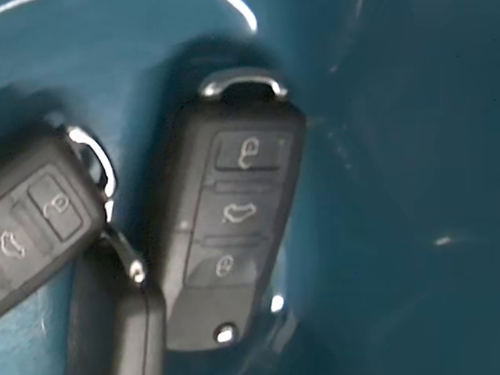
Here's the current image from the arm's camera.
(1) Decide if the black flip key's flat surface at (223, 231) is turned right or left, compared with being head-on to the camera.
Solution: right
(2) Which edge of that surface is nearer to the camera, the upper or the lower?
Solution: the upper edge
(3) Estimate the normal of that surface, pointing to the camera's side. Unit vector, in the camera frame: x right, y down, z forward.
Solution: [0.56, 0.34, -0.76]
